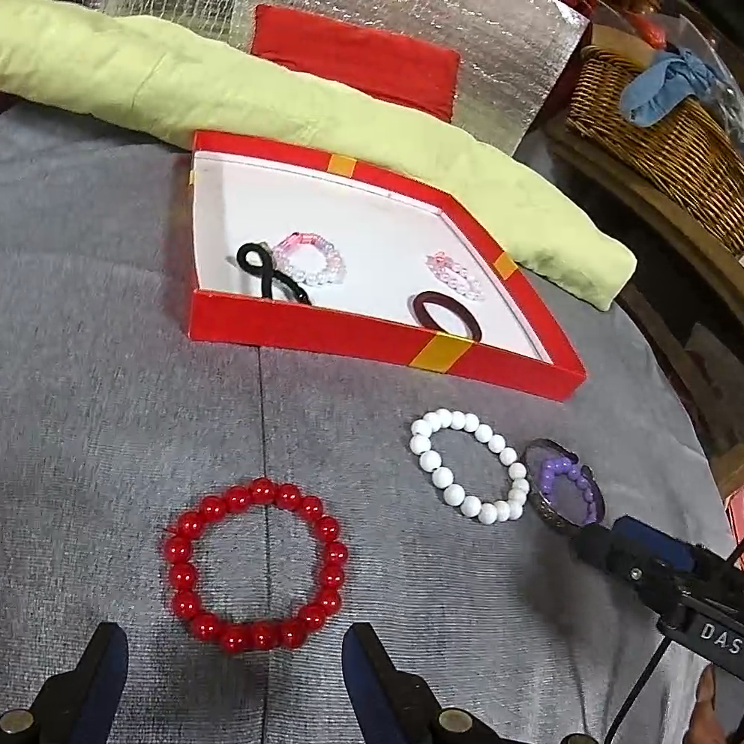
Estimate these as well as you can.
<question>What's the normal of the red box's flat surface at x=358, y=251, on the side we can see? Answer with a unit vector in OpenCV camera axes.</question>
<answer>[0.41, -0.67, -0.61]</answer>
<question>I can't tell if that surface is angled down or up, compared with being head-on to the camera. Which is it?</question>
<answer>Up.</answer>
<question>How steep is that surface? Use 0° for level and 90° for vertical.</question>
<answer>2 degrees.</answer>
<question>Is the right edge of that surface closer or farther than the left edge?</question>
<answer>Farther.</answer>
